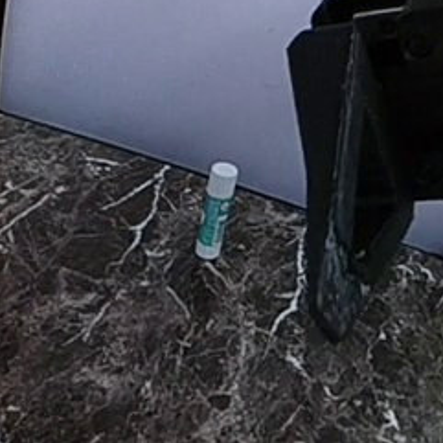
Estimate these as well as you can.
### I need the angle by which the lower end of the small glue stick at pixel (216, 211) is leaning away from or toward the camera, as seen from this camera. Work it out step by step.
Ends: lower (206, 260); upper (227, 162)
Axis, upper to lower (right, down, forward): (-0.17, 0.81, 0.57)
Result: Away from the camera by 34 degrees.

